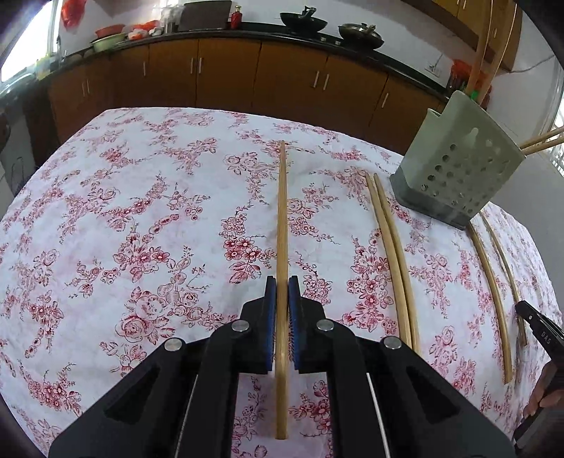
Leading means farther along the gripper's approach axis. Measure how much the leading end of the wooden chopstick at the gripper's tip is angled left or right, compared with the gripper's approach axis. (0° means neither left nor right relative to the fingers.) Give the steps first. Ends: upper 282,141; lower 282,439
Axis, lower to upper (right, down, forward): (0.00, -0.79, 0.62)
Fingers: (-0.01, -0.26, 0.96)
Result: Right by 1°
